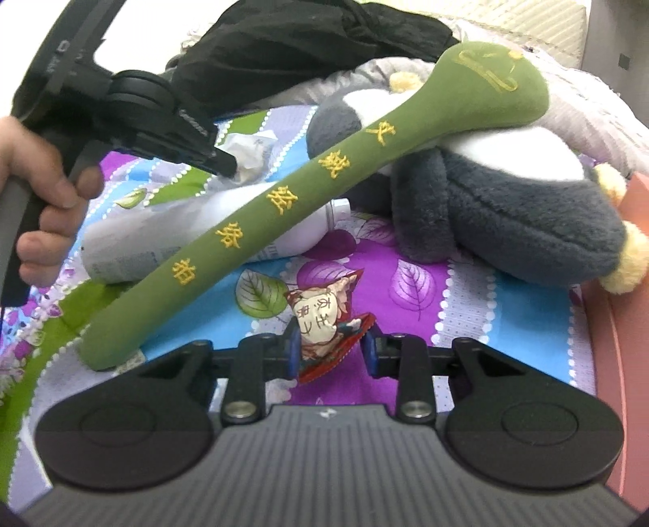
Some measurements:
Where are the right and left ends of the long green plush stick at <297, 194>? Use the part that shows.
<531, 58> and <85, 362>
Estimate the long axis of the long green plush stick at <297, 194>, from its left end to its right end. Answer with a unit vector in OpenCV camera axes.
(0.81, -0.58, 0.04)
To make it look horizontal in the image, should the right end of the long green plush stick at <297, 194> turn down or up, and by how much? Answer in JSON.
{"turn": "down", "degrees": 34}
